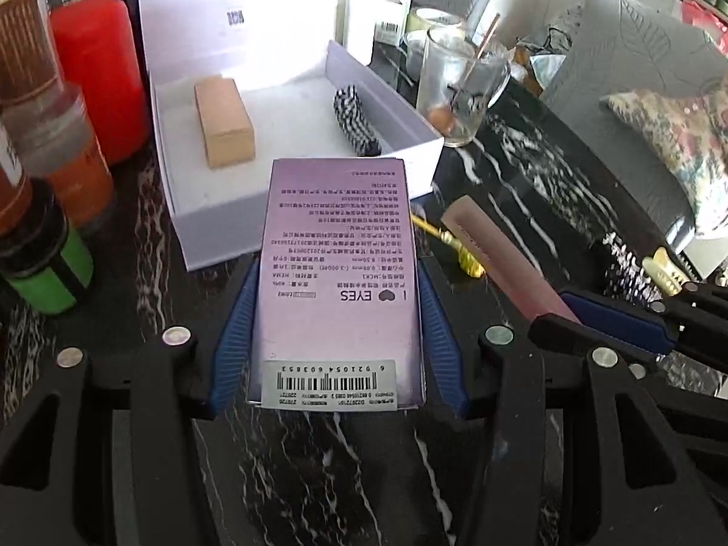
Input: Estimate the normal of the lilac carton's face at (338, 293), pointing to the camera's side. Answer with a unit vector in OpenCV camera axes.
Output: (0.08, -0.38, -0.92)
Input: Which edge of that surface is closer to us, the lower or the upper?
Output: lower
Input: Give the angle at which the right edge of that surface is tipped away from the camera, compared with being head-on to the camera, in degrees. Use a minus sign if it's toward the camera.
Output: 1
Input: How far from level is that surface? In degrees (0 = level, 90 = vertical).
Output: 10°
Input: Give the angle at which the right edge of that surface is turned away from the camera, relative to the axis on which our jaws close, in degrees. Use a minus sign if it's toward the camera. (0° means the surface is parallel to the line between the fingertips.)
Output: 0
